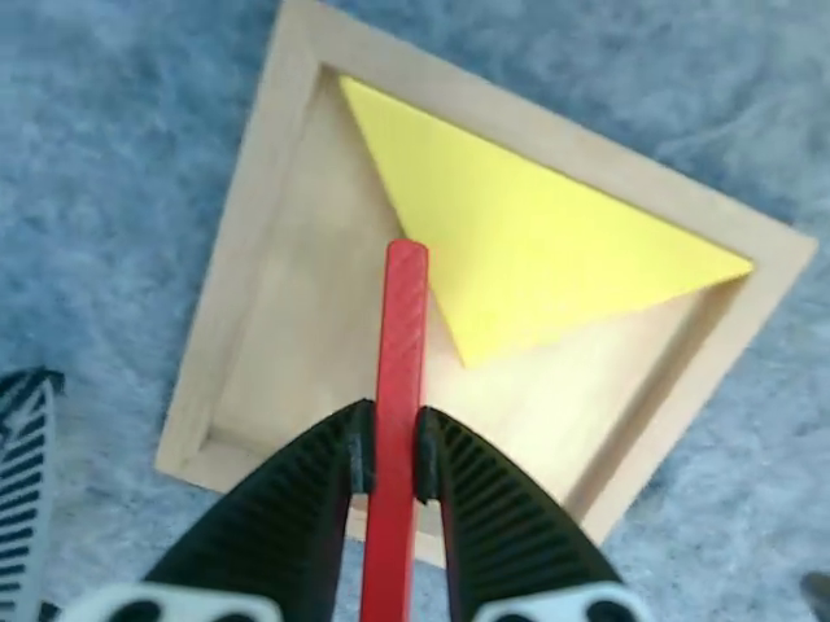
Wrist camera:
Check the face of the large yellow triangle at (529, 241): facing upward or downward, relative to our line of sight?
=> down
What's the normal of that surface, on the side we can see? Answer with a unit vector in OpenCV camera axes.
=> [-0.01, 0.40, -0.92]
